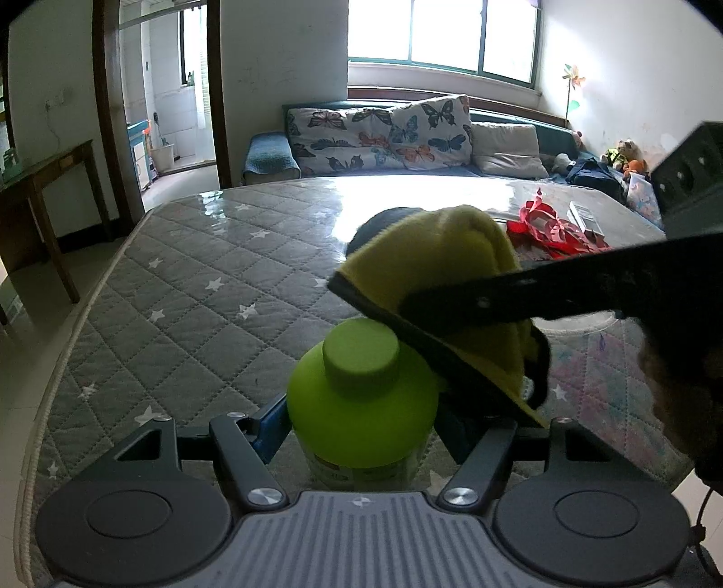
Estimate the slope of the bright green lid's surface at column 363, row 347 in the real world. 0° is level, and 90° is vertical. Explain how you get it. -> Normal (right, down, forward): x=-0.07, y=-0.71, z=-0.70
Up: x=0.03, y=-0.80, z=-0.60
Result: 9 degrees
